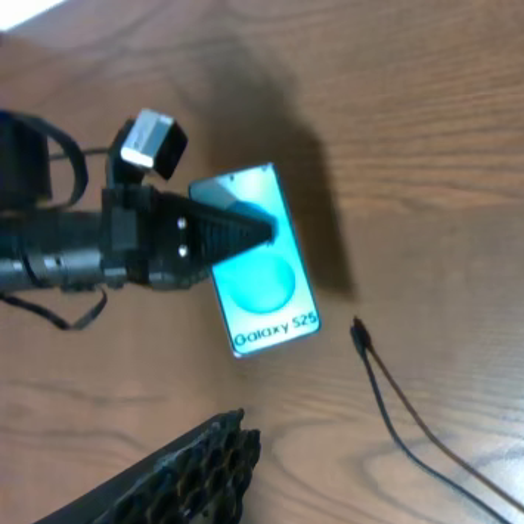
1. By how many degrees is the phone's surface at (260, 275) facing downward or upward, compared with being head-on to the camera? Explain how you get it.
Normal (right, down, forward): (-0.14, -0.13, -0.98)
Result: Up by 6 deg
